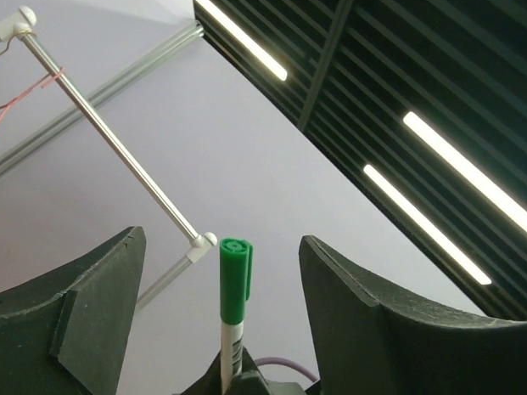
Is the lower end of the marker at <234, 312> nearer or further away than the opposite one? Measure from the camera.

further away

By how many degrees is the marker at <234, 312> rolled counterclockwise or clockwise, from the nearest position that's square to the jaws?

1 degree clockwise

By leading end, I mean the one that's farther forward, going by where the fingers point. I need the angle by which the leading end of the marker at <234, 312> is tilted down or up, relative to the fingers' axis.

70 degrees up

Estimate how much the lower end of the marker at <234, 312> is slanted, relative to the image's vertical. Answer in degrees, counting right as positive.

-3

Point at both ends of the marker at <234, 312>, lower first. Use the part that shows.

<229, 394> and <238, 239>

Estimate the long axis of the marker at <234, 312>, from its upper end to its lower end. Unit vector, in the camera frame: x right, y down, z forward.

x=-0.08, y=0.86, z=0.50

